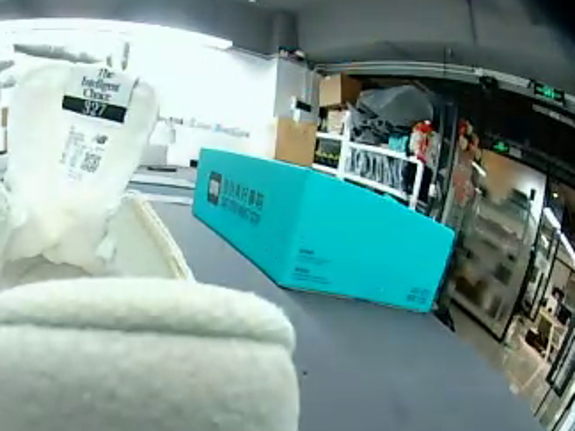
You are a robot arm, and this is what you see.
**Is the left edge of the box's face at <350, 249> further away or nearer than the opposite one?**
nearer

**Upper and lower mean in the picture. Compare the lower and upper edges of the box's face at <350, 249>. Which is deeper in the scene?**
the lower edge

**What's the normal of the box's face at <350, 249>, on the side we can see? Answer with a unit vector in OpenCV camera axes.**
(0.48, 0.24, -0.84)

